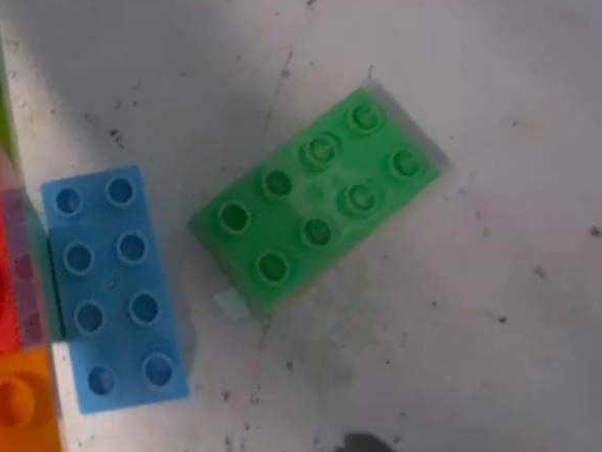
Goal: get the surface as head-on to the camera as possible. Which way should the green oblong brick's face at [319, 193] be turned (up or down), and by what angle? turn it 11° down
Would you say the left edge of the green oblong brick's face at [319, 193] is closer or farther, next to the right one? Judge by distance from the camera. closer
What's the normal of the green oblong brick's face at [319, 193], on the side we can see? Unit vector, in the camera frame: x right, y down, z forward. (0.28, -0.14, -0.95)
